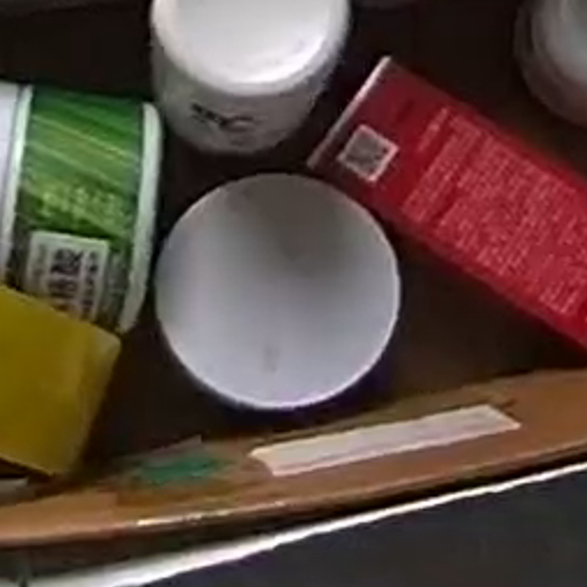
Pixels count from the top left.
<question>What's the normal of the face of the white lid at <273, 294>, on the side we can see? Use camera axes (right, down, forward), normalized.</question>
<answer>(0.11, -0.12, -0.99)</answer>
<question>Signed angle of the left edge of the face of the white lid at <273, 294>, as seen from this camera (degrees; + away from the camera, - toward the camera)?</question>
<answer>-6</answer>
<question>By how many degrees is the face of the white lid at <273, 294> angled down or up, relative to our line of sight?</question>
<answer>7 deg up</answer>
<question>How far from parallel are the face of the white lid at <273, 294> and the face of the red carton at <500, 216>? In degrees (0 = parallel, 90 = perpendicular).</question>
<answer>4 deg</answer>
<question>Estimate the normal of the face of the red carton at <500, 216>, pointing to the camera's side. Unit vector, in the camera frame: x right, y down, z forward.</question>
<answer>(0.05, -0.08, -1.00)</answer>
